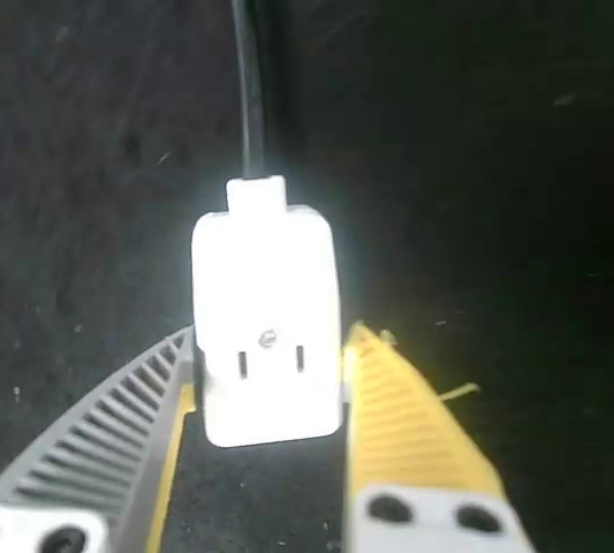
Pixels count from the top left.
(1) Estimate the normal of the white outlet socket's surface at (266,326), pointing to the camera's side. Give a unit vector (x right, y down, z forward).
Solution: x=0.16, y=0.21, z=-0.96
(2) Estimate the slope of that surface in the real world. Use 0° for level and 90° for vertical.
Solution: 8 degrees
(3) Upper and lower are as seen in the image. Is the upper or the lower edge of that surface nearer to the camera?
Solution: upper
